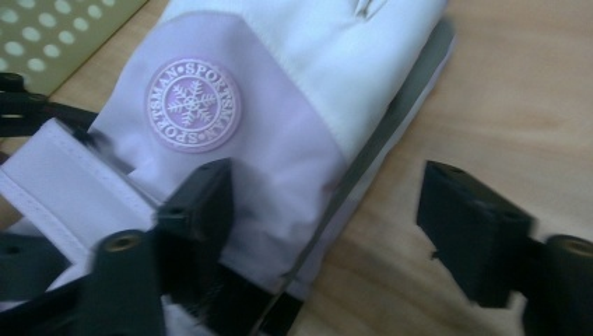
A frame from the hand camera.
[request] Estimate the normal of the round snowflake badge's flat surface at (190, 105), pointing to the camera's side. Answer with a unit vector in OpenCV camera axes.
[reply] x=-0.05, y=0.00, z=-1.00
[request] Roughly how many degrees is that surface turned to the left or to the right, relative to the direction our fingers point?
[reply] 4 degrees to the left
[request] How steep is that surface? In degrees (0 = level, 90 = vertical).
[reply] 29 degrees
